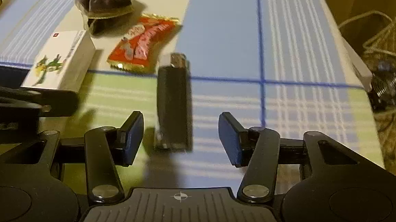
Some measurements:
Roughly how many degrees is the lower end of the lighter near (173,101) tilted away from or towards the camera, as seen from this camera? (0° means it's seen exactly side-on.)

Towards the camera by 33 degrees

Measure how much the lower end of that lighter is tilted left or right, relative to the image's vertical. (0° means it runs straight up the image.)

Left by 1 degree

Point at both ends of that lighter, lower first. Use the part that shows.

(173,150) and (174,53)

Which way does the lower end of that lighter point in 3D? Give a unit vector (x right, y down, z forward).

[0.04, 0.87, -0.49]

